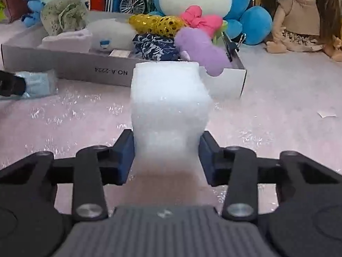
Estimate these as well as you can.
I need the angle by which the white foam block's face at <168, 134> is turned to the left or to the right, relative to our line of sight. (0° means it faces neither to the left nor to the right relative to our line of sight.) Right by 2°.
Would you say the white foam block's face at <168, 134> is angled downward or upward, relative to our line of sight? Down.
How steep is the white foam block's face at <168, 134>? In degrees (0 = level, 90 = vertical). 79°.
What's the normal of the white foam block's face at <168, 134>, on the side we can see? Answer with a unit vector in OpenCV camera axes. [0.04, 0.45, -0.89]
